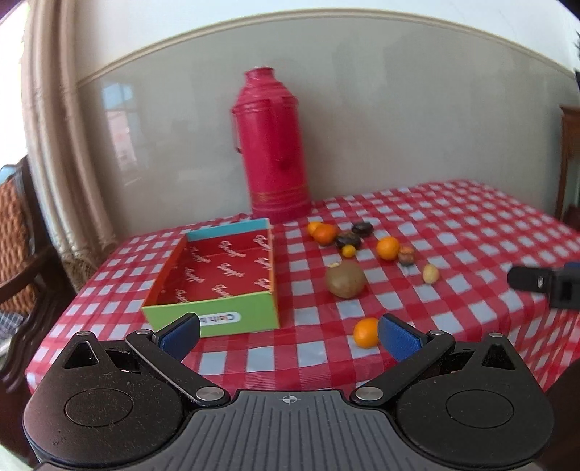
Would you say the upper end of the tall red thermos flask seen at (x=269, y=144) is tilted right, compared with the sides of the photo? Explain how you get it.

Ends: upper (x=258, y=67); lower (x=281, y=222)
Result: No.

